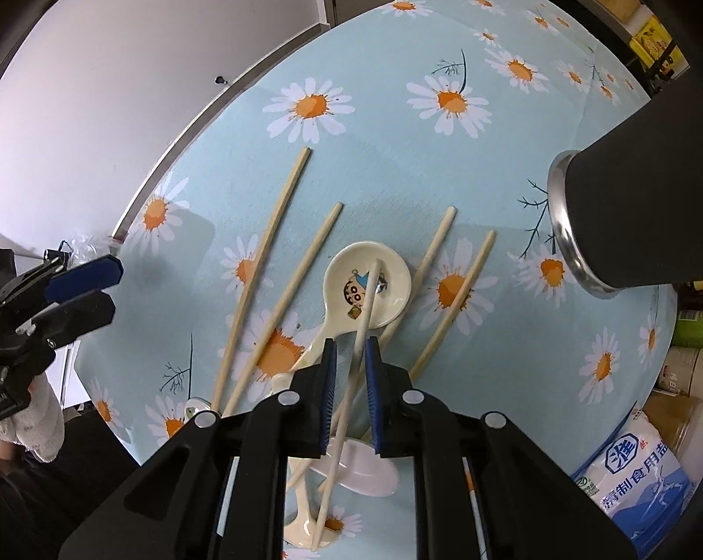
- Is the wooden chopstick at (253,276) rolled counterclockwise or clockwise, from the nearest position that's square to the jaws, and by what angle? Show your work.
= Ends: upper (308,147); lower (214,410)
Axis, lower to upper (right, down, forward): x=0.34, y=-0.94, z=0.05
Fingers: x=-0.01, y=-0.25, z=0.97
Result: 21° clockwise
